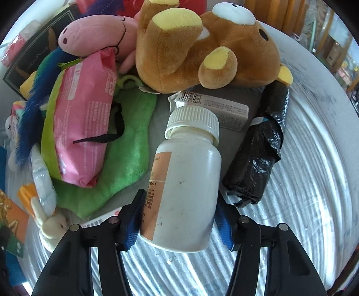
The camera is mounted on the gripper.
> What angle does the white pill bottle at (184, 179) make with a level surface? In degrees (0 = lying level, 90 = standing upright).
3°
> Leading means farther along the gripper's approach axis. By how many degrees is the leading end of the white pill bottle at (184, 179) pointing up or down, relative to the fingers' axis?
56° up
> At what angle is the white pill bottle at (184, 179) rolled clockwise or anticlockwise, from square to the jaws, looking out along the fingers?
11° clockwise
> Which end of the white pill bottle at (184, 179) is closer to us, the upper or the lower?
lower
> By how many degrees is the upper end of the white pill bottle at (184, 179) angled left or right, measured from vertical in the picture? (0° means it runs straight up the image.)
9° right
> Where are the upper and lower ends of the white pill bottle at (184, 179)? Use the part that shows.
(194, 105) and (172, 251)
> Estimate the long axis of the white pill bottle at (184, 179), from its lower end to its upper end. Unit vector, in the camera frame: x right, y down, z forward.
x=0.16, y=-0.91, z=0.38
